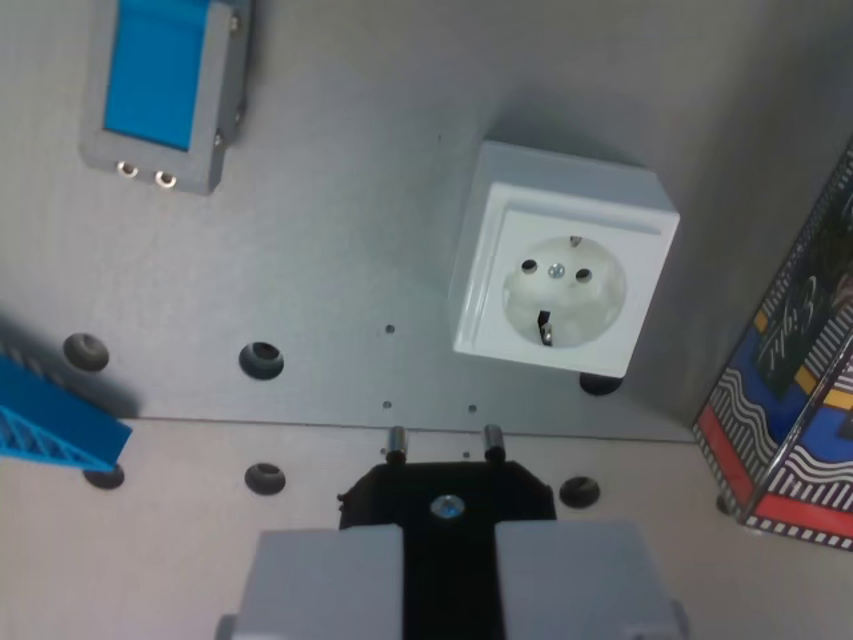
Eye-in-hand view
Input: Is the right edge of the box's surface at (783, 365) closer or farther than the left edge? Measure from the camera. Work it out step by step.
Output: Normal (right, down, forward): [-0.96, -0.26, -0.13]
Result: closer
